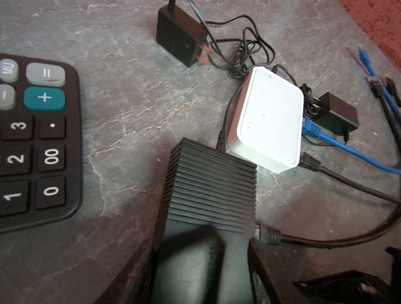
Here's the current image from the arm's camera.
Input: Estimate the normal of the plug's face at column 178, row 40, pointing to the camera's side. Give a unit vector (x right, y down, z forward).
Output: (-0.49, 0.71, -0.51)
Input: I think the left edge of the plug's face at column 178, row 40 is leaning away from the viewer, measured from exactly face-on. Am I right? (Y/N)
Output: Y
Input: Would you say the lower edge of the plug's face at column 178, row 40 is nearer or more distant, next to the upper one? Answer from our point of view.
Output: more distant
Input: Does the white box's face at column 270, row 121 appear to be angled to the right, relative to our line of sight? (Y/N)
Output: Y
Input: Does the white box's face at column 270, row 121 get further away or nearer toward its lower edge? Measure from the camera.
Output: nearer
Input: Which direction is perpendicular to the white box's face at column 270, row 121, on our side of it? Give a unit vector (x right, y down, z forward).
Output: (0.25, -0.36, -0.90)
